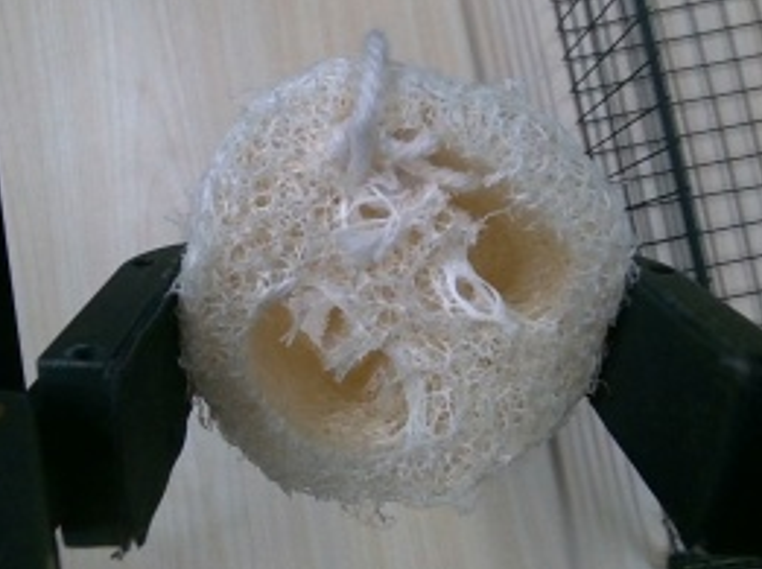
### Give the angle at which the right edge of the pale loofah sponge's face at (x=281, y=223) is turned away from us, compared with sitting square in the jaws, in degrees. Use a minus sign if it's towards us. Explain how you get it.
Normal (right, down, forward): x=0.07, y=0.30, z=-0.95
Line between the fingertips: x=1.00, y=0.00, z=0.09
Result: -1

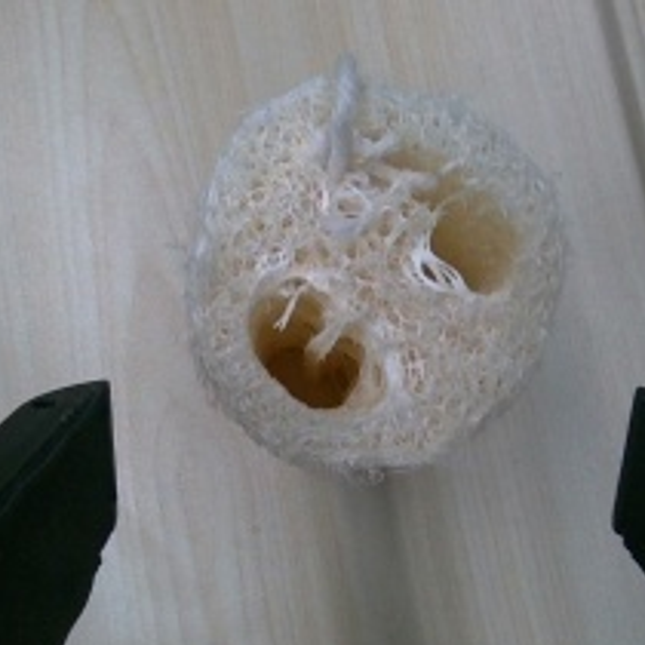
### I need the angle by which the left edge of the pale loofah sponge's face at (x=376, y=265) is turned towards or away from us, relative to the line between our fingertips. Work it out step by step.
Normal (right, down, forward): x=0.08, y=-0.03, z=-1.00
Line between the fingertips: x=1.00, y=0.01, z=0.04
Result: Towards by 2 deg.

